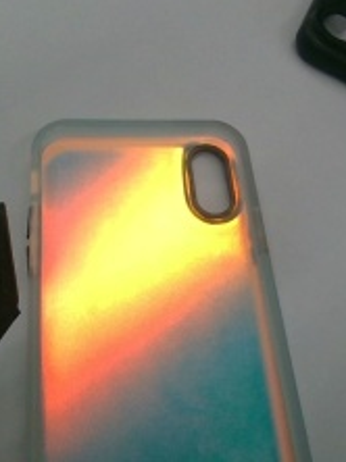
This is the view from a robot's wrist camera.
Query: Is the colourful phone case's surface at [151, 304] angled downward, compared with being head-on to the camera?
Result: nope
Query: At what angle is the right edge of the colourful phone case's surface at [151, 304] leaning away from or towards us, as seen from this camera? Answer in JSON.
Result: {"direction": "away", "degrees": 7}
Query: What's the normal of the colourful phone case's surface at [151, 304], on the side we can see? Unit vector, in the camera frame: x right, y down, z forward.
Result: [0.17, -0.39, -0.91]
